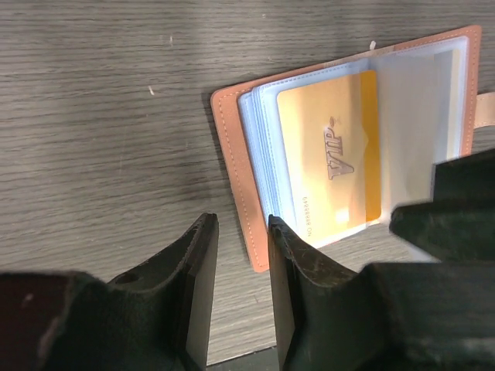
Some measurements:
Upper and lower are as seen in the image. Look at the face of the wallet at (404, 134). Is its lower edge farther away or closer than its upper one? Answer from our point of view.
farther away

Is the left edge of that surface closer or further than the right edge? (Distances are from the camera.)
closer

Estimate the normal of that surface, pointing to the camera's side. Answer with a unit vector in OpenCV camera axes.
(0.35, 0.28, -0.90)

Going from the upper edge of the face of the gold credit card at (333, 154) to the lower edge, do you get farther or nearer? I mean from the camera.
farther

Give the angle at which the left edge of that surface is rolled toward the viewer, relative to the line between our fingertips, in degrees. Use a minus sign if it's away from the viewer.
15

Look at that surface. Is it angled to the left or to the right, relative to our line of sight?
to the right

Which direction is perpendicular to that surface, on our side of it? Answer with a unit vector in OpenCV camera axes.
(0.27, 0.31, -0.91)

